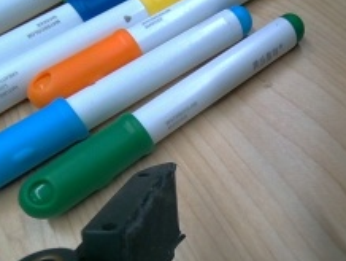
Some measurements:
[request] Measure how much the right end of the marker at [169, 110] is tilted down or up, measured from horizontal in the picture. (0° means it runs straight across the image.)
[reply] up by 35 deg
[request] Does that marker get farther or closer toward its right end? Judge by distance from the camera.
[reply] farther
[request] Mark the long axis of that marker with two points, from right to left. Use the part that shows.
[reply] [299, 19] and [25, 211]
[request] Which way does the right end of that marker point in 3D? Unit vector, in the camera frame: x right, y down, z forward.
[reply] [0.78, -0.58, 0.24]
